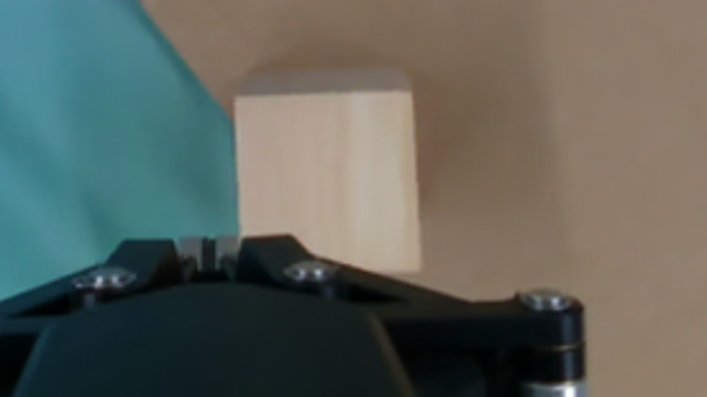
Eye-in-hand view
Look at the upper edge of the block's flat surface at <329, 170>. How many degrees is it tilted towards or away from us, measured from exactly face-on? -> towards by 10 degrees
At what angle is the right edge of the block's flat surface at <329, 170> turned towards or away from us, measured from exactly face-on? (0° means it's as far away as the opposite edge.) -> 0 degrees
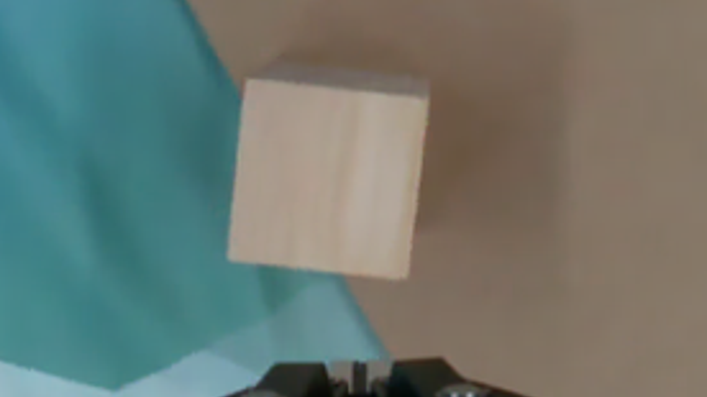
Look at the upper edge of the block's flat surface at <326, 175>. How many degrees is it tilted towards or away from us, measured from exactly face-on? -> towards by 11 degrees
